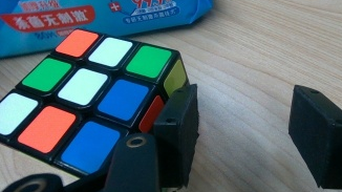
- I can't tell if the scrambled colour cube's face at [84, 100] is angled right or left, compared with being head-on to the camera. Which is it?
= left
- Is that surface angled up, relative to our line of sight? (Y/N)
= Y
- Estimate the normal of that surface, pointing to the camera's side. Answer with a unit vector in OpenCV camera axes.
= x=-0.25, y=-0.52, z=-0.81
